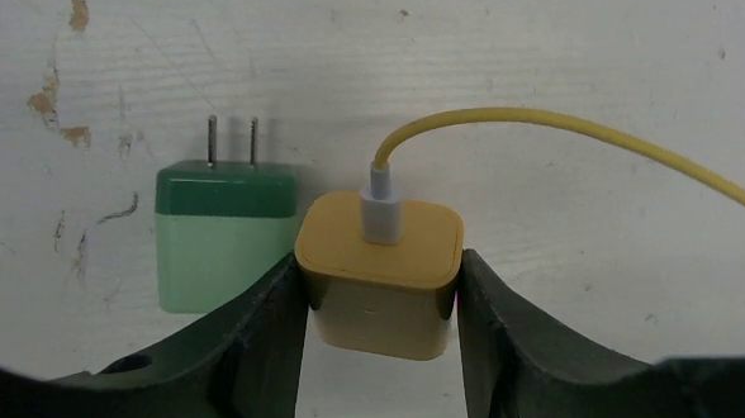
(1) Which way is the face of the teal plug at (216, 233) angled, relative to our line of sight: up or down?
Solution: down
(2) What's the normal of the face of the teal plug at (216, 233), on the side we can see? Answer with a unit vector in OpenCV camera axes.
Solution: [0.11, 0.23, -0.97]
